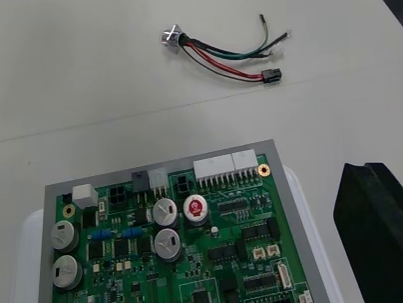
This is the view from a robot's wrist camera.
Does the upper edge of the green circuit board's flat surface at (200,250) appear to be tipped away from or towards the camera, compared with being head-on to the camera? Away from the camera.
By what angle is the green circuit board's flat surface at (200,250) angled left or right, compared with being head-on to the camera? Left by 4 deg.
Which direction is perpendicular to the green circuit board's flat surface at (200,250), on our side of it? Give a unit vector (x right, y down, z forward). (-0.06, -0.36, -0.93)
